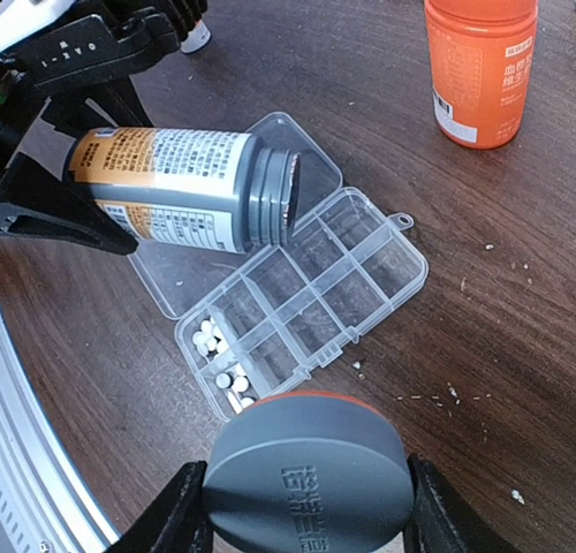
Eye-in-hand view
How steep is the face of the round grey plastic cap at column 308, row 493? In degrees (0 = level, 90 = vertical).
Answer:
37 degrees
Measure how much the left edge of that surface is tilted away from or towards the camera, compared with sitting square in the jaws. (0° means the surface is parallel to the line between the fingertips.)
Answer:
0 degrees
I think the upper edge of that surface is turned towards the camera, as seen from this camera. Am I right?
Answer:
Yes
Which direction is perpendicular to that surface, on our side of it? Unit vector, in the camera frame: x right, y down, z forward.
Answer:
(-0.04, 0.25, -0.97)
